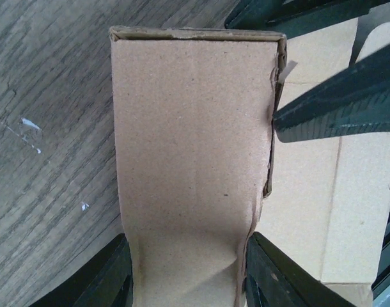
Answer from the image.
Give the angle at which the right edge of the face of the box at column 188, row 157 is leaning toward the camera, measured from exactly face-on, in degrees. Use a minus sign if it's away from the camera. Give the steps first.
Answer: Normal (right, down, forward): x=0.07, y=0.21, z=-0.97
Result: -3
